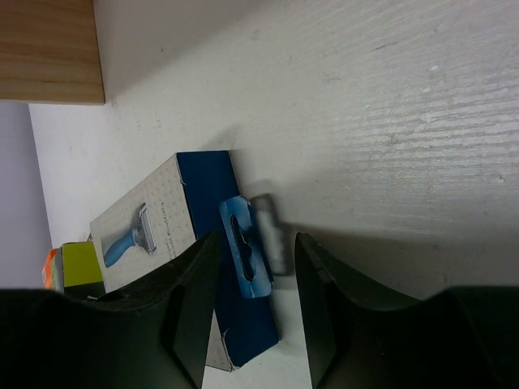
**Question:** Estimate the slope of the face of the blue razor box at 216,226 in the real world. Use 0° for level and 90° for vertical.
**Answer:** 88 degrees

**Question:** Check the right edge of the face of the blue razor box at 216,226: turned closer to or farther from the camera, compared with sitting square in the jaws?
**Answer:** farther

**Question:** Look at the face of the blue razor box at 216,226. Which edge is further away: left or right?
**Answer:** right

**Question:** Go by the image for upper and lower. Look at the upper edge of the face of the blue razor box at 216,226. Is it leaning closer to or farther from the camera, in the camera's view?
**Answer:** farther

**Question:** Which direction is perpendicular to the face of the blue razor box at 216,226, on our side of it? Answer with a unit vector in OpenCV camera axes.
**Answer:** [0.60, -0.26, -0.75]

